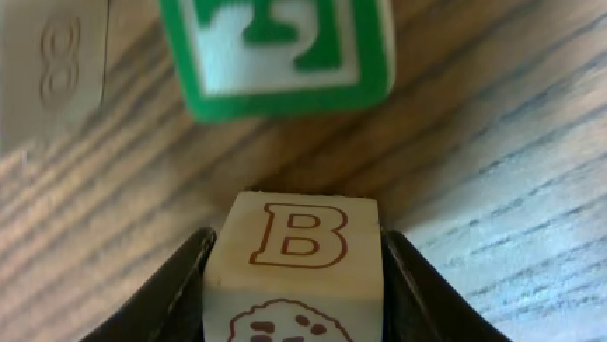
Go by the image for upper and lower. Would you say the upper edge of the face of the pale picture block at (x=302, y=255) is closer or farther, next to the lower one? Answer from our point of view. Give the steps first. Normal (right, down, forward): [0.03, -0.88, -0.47]
Result: Farther.
